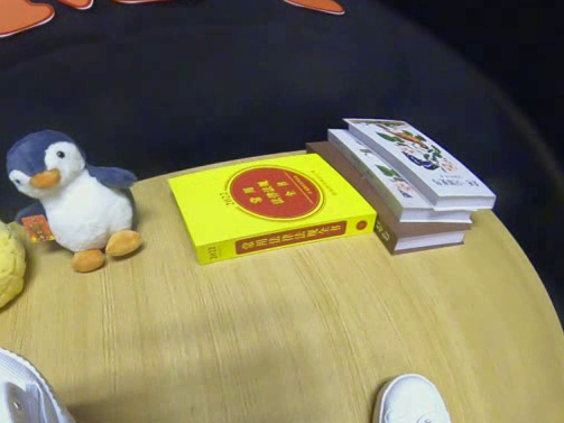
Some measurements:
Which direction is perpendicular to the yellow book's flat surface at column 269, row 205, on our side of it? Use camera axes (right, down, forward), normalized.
[0.02, -0.76, -0.65]
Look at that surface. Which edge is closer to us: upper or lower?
lower
